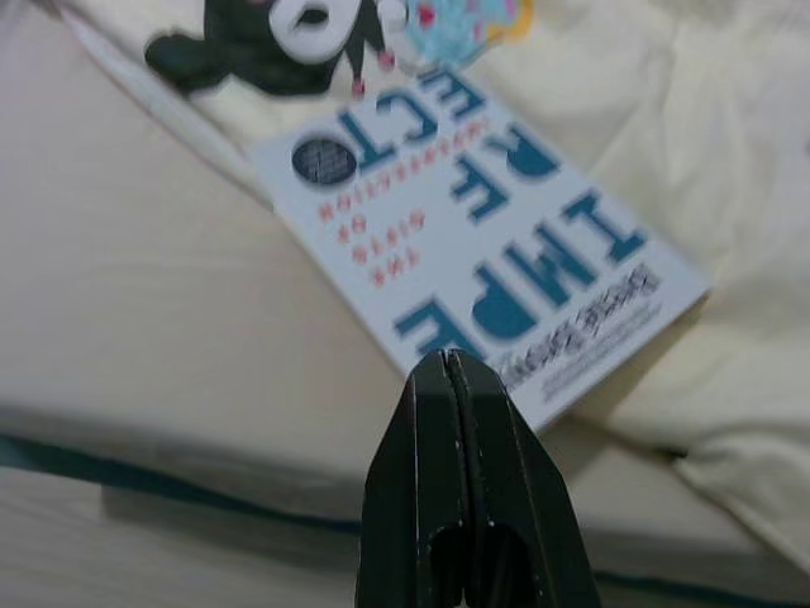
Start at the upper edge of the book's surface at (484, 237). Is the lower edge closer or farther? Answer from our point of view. closer
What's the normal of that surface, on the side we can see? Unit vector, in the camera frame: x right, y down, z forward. [-0.03, -0.44, -0.90]
